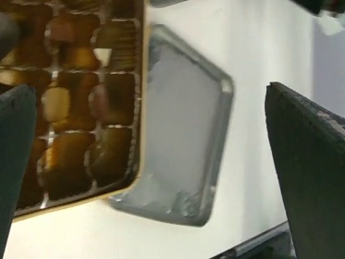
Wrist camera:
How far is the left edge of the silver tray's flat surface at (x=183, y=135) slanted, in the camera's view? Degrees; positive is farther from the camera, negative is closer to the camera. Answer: -54
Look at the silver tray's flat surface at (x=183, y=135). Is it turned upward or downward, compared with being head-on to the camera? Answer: down
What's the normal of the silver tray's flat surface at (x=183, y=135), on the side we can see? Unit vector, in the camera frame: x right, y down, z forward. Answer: (0.79, 0.10, -0.60)
